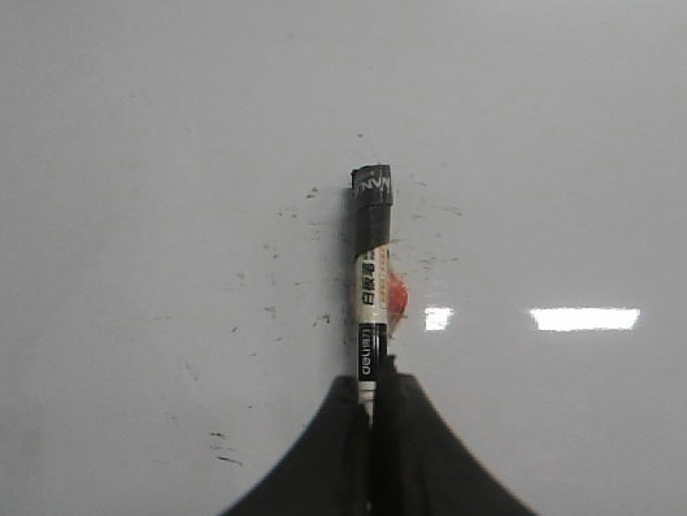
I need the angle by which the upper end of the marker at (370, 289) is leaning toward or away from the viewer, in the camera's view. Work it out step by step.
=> Ends: upper (371, 165); lower (370, 413)
Axis, lower to upper (right, down, forward): [0.02, -0.97, 0.23]
Result: 11 deg away.
